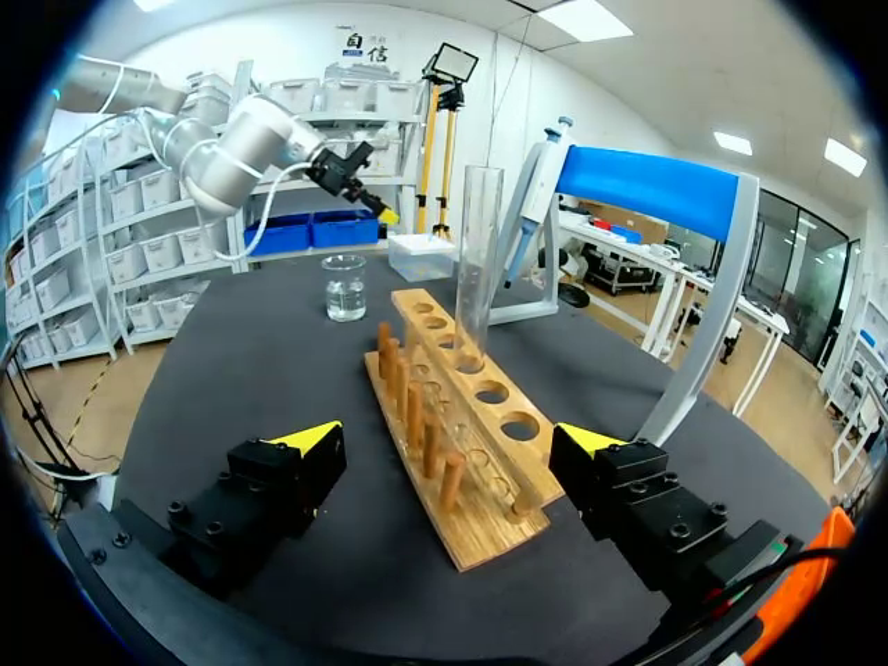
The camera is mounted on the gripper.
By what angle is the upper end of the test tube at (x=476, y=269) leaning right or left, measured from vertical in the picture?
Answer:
right by 5 deg
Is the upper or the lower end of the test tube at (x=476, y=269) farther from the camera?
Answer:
the lower end
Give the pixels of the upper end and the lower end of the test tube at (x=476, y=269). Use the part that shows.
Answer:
(x=484, y=167) and (x=467, y=372)
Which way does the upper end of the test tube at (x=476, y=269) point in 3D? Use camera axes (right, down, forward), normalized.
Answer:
[0.03, -0.84, -0.54]
